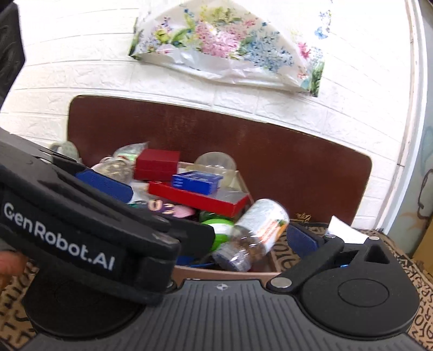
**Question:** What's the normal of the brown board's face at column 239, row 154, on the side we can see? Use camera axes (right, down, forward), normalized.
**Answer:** [0.03, 0.29, -0.96]

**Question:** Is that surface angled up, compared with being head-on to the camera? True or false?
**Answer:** false

